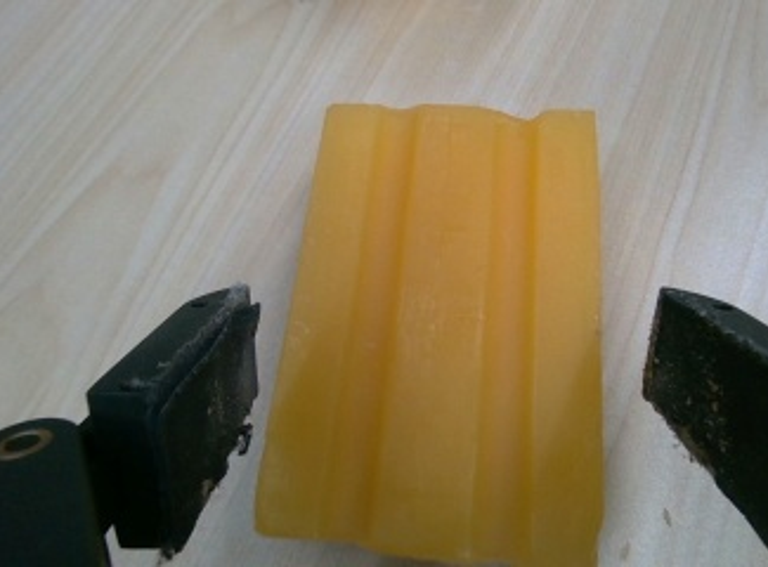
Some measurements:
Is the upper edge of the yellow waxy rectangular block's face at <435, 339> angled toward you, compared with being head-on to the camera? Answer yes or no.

No

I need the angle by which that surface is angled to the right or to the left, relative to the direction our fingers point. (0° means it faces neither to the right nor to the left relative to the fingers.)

6° left

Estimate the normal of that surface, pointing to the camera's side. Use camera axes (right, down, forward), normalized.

x=-0.12, y=-0.33, z=-0.94

